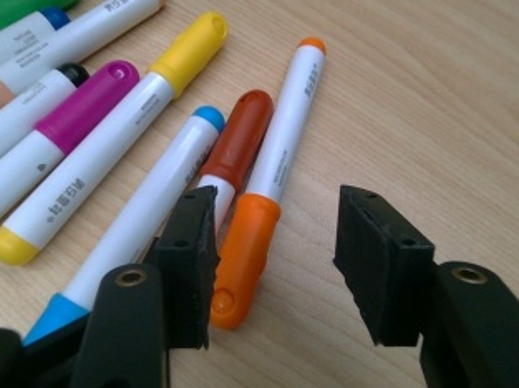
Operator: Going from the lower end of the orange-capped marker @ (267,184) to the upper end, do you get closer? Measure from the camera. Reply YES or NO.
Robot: NO
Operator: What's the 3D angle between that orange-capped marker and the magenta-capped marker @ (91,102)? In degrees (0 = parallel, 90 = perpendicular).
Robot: 13°
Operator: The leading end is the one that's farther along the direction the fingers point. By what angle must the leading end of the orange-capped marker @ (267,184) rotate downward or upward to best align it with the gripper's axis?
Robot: Turn it 47° down
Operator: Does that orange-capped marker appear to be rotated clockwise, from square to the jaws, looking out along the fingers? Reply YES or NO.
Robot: YES
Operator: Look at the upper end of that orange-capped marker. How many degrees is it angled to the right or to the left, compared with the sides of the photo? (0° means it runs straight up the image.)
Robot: 19° right
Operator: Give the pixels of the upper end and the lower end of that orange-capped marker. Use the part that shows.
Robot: (317,38) and (217,326)
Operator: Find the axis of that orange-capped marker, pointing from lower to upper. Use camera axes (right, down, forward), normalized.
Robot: x=0.30, y=-0.86, z=0.41
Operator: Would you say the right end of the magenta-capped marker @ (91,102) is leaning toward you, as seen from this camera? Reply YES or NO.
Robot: NO
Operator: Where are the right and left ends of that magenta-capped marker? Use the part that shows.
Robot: (130,64) and (51,141)
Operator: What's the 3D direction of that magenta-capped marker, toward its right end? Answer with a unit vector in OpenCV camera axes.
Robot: x=0.51, y=-0.76, z=0.39
